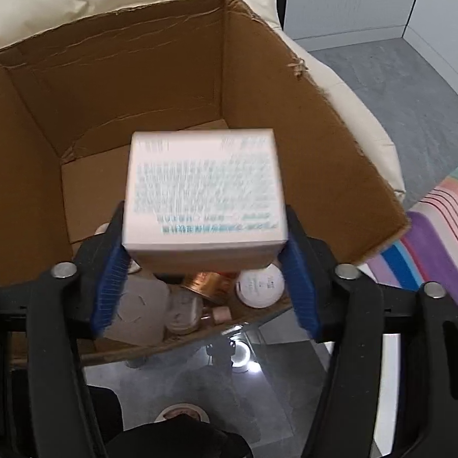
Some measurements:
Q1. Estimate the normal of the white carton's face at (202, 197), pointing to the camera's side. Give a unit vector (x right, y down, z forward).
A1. [0.03, -0.23, -0.97]

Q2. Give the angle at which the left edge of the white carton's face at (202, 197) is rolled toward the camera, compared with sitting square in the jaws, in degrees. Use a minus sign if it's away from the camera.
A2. -3

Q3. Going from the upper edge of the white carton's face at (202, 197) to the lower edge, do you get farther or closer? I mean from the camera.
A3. closer

